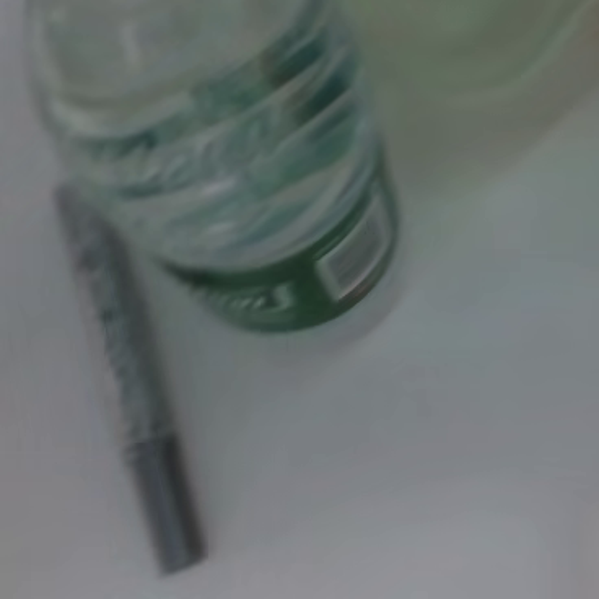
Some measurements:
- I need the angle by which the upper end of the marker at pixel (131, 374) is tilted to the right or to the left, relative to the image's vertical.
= 16 degrees to the left
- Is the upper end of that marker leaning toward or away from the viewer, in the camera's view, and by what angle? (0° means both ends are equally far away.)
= 16 degrees away from the viewer
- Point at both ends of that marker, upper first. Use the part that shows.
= (77, 184) and (185, 567)
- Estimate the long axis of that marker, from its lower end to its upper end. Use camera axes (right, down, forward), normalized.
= [-0.31, -0.91, 0.28]
